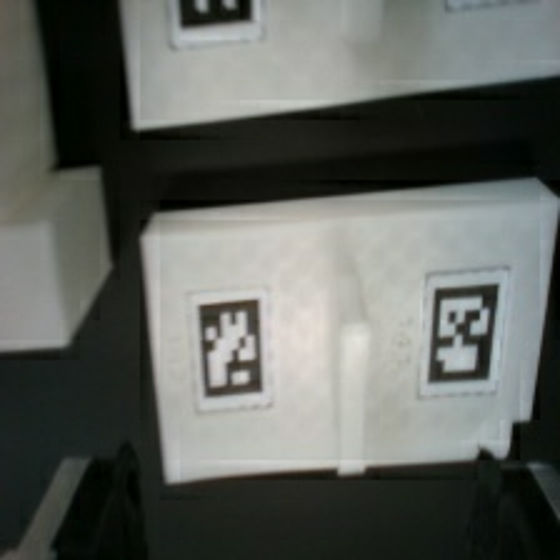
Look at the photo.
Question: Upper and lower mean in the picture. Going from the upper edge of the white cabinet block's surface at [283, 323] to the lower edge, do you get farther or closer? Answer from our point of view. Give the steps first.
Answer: Normal (right, down, forward): (-0.01, 0.39, -0.92)
Result: farther

